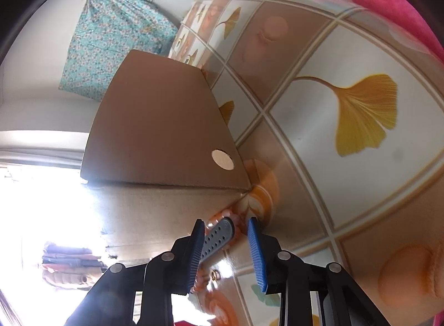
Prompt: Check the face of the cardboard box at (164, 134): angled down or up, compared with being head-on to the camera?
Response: Up

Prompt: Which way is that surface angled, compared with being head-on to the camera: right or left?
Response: Right

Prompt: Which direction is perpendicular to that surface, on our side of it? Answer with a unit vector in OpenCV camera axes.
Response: (0.56, -0.58, -0.59)

